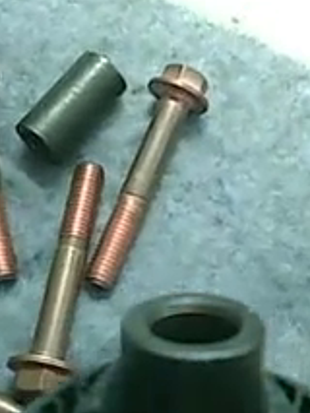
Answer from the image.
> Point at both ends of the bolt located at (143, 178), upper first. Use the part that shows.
(190, 66) and (96, 289)
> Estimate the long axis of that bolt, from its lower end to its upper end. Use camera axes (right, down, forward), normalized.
[0.37, -0.90, 0.24]
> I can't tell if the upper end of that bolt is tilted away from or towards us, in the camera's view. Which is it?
Away from us.
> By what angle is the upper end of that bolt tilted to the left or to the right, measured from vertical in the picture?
To the right by 23°.
